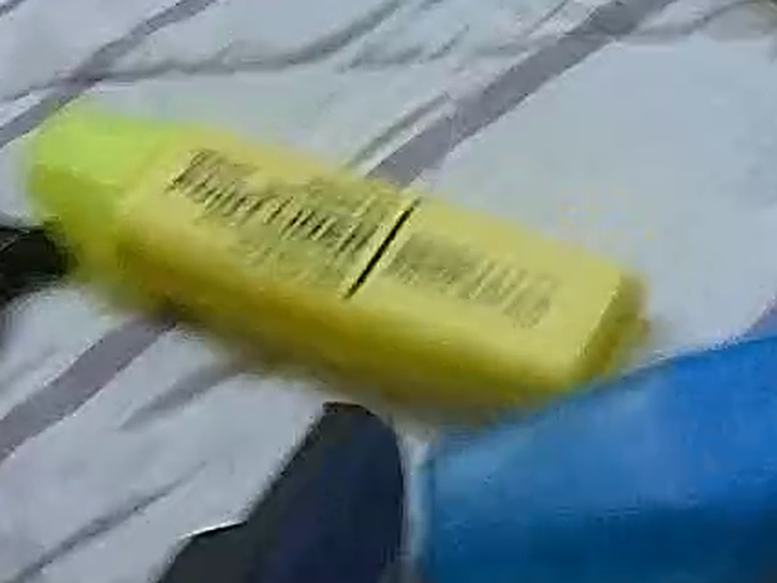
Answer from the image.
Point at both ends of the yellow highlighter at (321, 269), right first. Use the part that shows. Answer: (629, 359) and (22, 165)
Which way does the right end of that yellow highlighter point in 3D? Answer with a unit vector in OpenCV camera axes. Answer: (0.81, 0.24, -0.53)
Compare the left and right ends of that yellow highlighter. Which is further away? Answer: left
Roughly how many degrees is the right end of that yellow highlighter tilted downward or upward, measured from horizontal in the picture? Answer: 18 degrees down
